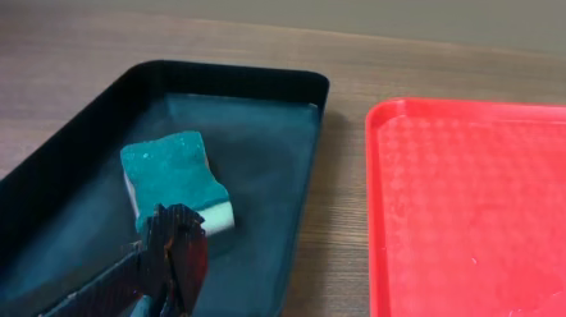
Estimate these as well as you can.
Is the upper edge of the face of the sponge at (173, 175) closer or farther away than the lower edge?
Farther away
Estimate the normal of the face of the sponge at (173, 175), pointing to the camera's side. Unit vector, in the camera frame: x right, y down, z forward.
(-0.07, -0.77, -0.63)
